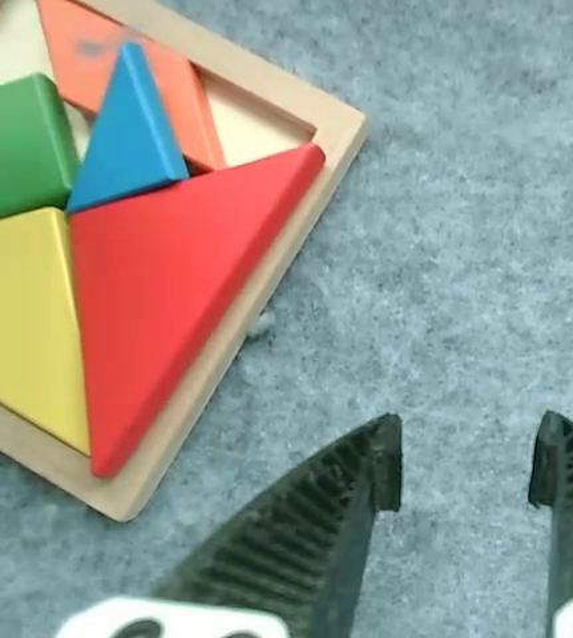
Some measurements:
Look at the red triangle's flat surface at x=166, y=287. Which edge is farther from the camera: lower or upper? Upper
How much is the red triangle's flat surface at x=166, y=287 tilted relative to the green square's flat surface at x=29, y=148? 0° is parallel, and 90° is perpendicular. 10°
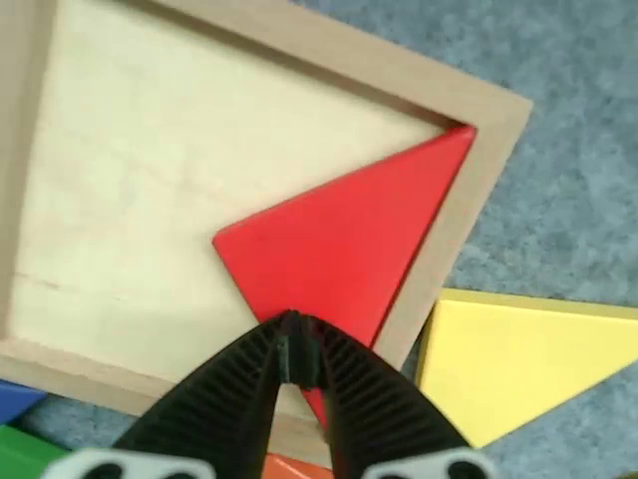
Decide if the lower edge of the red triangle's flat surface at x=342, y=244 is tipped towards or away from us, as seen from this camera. Away
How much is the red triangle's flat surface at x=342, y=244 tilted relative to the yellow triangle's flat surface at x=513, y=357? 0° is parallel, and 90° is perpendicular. 3°
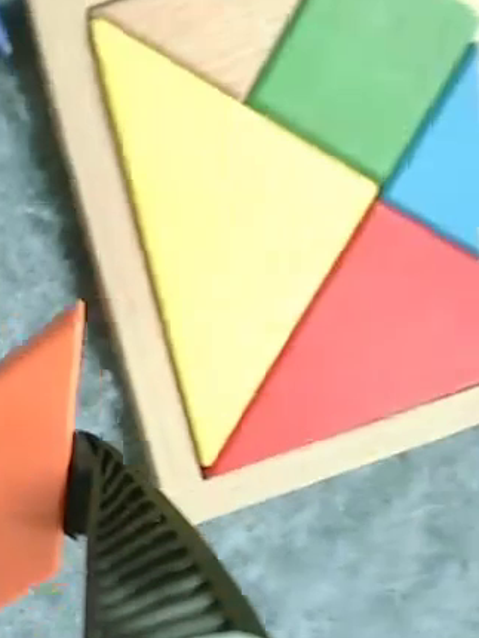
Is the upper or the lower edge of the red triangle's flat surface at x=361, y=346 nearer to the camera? Upper
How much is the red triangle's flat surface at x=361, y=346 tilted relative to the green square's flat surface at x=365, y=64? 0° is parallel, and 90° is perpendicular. 1°
